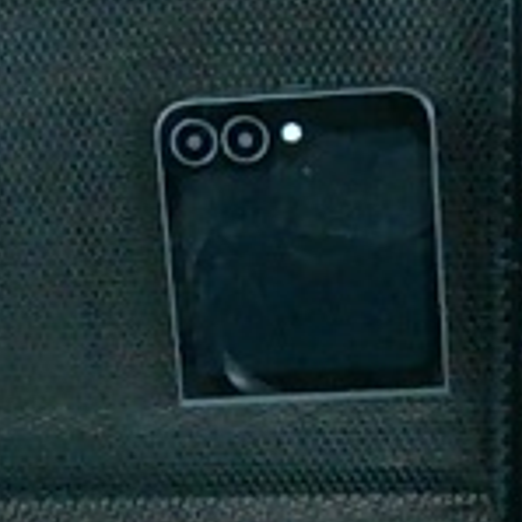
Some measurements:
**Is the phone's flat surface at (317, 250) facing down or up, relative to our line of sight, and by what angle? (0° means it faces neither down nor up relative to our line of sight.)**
12 deg down

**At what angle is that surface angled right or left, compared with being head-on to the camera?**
2 deg left

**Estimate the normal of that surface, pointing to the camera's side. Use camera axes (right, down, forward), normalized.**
x=-0.08, y=0.22, z=-0.97

